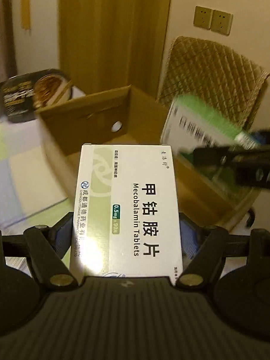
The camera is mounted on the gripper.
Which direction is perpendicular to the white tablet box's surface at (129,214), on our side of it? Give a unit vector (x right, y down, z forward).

(0.02, -0.45, -0.89)

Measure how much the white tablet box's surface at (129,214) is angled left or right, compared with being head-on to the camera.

0°

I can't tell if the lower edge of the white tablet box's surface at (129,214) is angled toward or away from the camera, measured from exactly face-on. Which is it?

toward the camera

